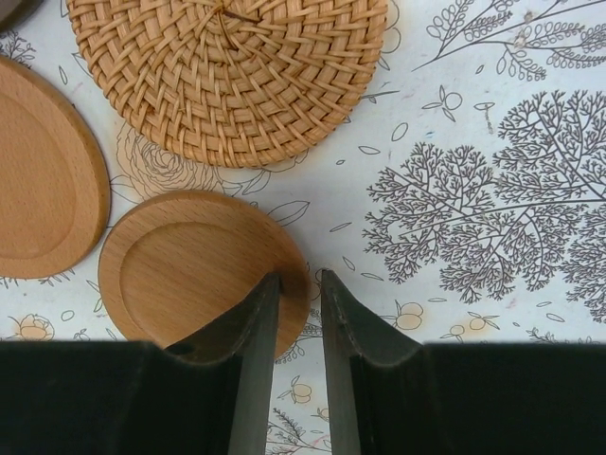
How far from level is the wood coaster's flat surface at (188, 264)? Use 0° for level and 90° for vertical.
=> 1°
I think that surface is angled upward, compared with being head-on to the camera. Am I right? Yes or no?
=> No
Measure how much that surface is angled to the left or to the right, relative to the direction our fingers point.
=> 3° to the left
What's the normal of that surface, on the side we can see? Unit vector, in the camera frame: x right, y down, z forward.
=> x=-0.05, y=0.43, z=-0.90
